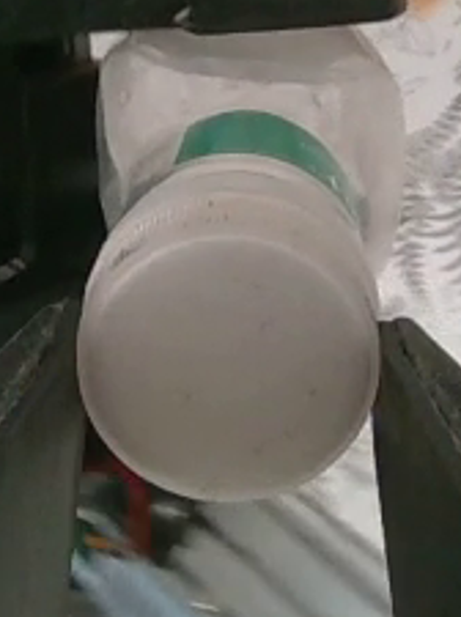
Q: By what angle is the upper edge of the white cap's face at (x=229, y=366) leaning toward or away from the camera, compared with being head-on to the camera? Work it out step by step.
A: Normal (right, down, forward): (0.00, 0.38, -0.92)
Result: toward the camera by 26°
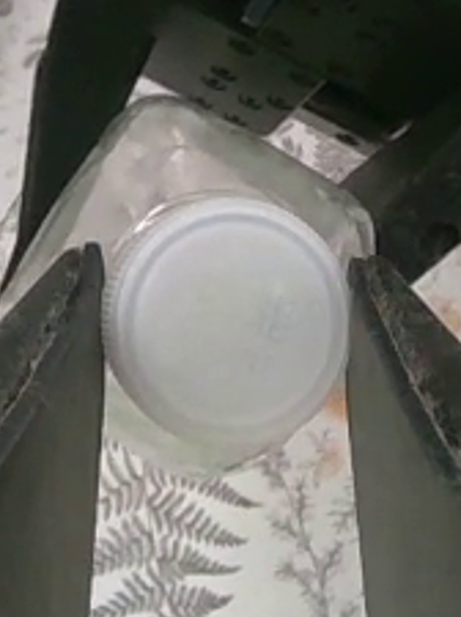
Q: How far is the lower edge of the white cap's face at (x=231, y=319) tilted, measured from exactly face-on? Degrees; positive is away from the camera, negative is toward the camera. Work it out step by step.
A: Normal (right, down, forward): (0.16, 0.08, -0.98)
Result: 5
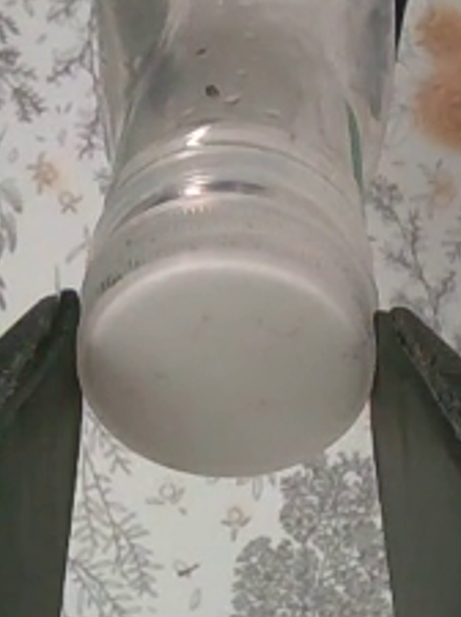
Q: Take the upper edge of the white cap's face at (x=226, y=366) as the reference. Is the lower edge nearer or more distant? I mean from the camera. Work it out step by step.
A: Normal (right, down, forward): (-0.01, 0.62, -0.79)
Result: more distant
